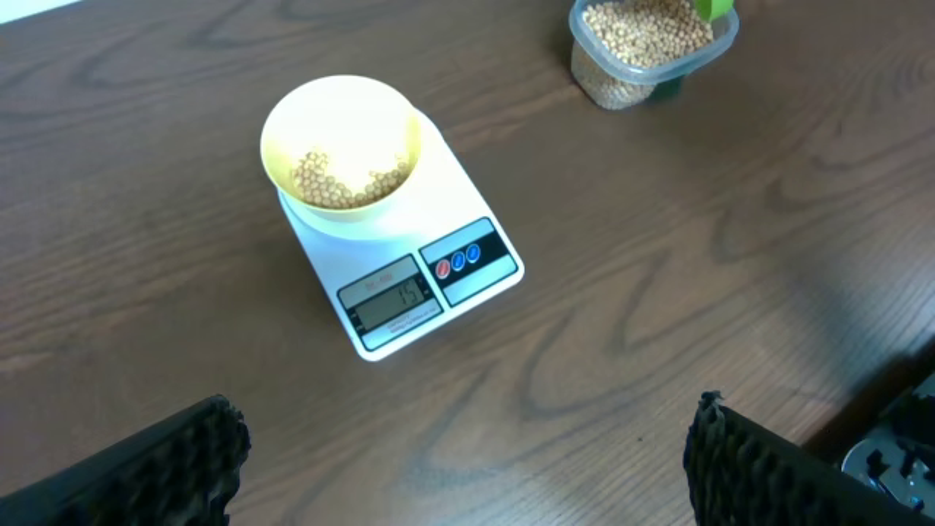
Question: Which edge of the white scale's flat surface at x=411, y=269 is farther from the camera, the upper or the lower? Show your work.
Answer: Normal (right, down, forward): x=0.14, y=-0.30, z=-0.94
Result: upper

